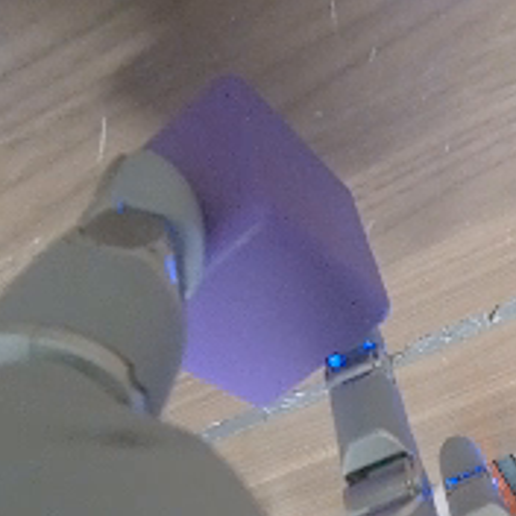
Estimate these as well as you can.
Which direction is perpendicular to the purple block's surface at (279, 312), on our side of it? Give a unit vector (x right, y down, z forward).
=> x=0.10, y=0.58, z=-0.81
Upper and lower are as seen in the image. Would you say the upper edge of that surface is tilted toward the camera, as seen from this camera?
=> Yes.
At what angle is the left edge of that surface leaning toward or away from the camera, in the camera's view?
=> Toward by 10 deg.
